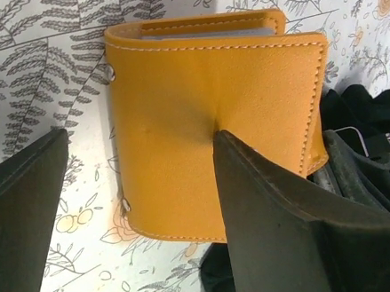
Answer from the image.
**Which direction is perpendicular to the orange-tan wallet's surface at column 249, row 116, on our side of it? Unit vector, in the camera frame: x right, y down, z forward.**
[0.00, 0.58, -0.82]

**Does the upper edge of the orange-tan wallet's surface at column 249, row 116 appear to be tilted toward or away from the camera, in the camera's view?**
toward

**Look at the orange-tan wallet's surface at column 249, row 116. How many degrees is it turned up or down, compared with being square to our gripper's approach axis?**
23° up

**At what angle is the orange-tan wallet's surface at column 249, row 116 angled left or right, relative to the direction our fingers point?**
7° left

